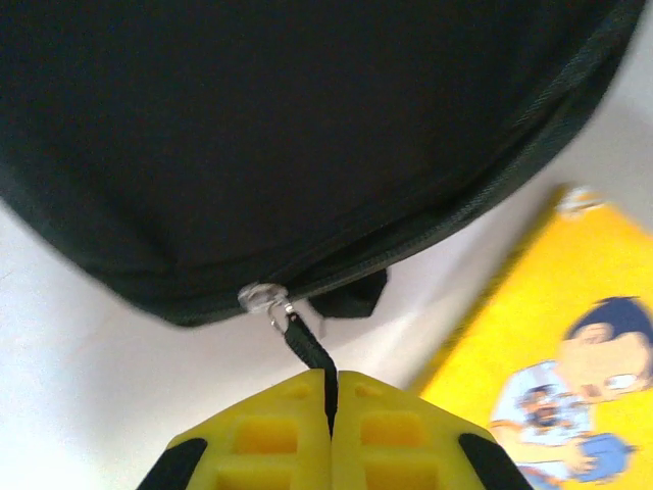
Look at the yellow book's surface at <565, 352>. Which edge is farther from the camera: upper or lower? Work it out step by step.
Normal (right, down, forward): [-0.01, 0.09, -1.00]
Result: lower

